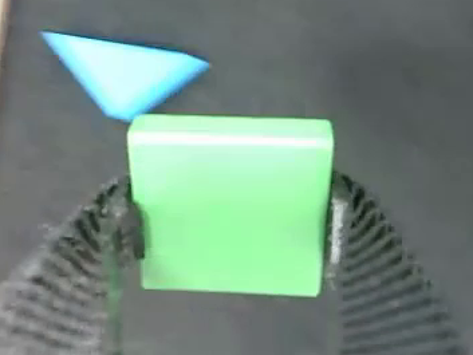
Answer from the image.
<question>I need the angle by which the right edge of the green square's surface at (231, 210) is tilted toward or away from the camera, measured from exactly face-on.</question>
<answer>7 degrees toward</answer>
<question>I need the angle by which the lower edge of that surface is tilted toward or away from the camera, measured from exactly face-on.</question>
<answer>32 degrees away</answer>
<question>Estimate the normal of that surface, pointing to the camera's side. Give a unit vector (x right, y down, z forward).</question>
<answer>(-0.09, 0.49, -0.87)</answer>
